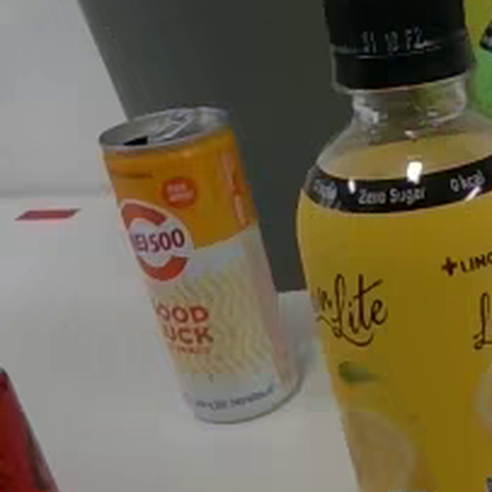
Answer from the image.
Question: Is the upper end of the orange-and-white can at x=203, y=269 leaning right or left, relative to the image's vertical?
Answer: Left.

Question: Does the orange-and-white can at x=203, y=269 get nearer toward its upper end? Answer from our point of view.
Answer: Yes.

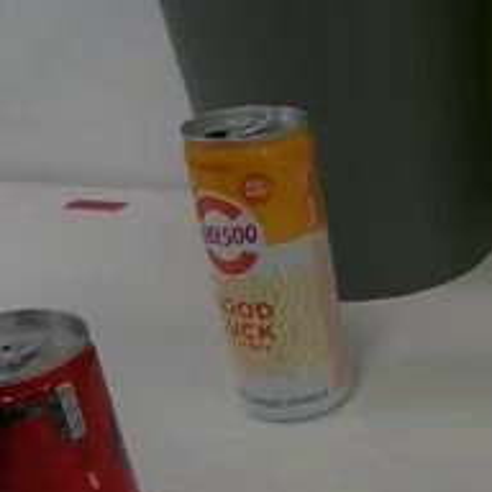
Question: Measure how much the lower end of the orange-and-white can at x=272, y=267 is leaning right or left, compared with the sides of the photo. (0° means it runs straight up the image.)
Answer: 9° right.

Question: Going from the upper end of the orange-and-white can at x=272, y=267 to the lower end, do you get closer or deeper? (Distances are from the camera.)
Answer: Deeper.

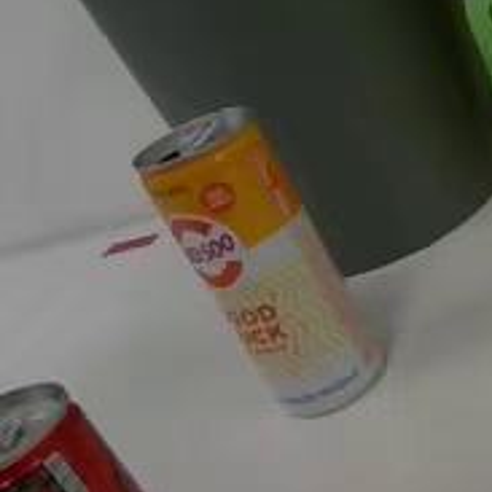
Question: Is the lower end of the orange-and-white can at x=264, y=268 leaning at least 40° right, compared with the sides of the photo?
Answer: No.

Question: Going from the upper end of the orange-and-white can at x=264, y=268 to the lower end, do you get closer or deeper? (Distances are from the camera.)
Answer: Deeper.

